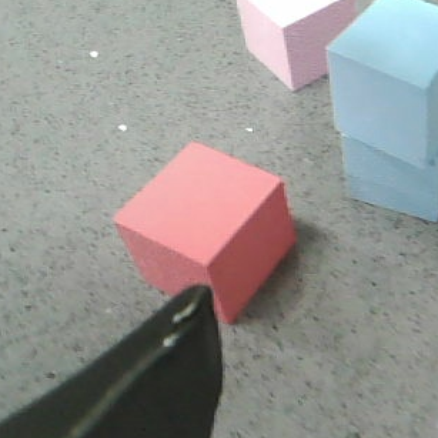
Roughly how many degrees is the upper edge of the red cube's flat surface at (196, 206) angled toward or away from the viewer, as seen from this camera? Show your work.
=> Normal (right, down, forward): x=-0.21, y=-0.59, z=-0.78
Result: away from the viewer by 39°
